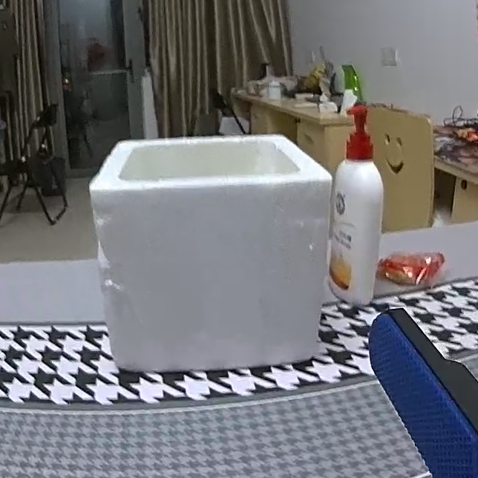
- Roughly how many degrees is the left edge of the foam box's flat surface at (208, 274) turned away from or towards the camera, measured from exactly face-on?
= 4° towards
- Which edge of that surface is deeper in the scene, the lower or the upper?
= Lower
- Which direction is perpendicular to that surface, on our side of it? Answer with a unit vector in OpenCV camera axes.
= (0.12, 0.38, -0.92)
